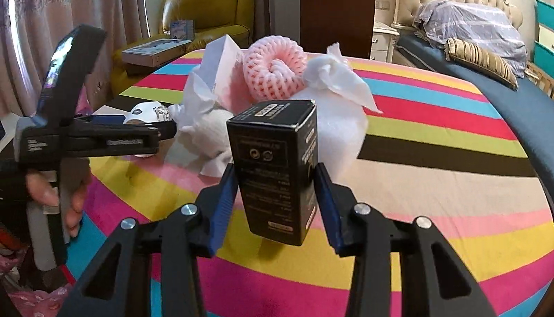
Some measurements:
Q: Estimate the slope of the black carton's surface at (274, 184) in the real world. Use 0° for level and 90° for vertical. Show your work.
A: Normal (right, down, forward): (-0.39, 0.48, -0.78)
Up: (-0.05, -0.70, -0.71)
Result: 77°.
